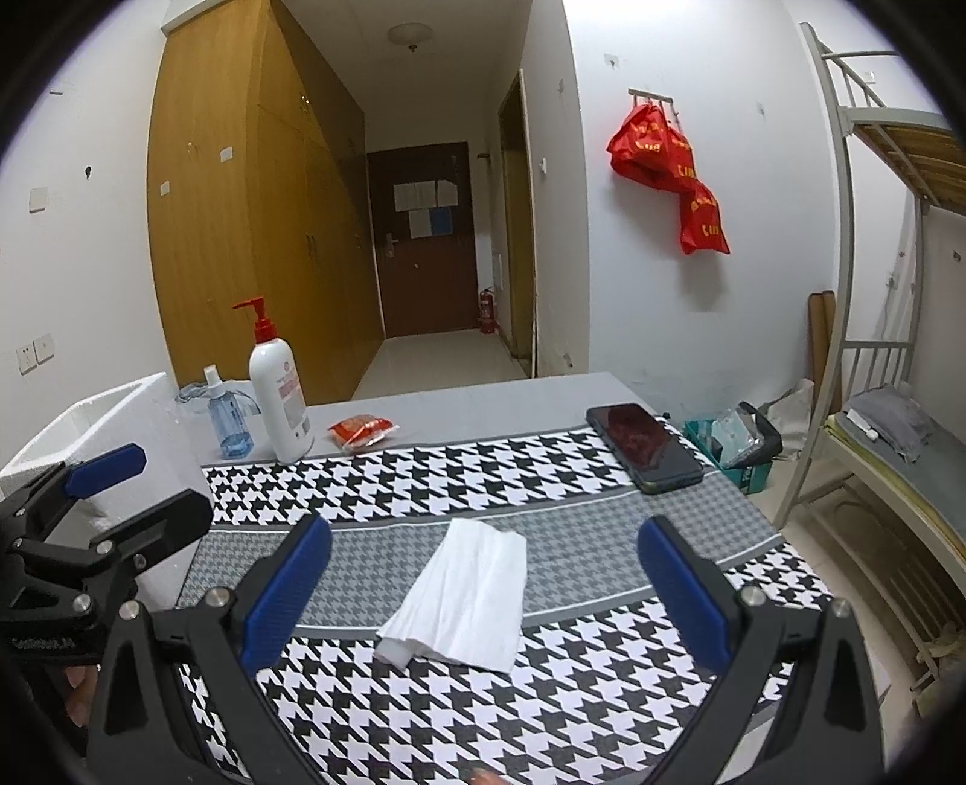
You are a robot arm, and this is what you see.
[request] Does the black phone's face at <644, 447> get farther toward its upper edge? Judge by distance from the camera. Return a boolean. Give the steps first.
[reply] Normal (right, down, forward): [-0.08, -0.91, -0.41]
Result: true
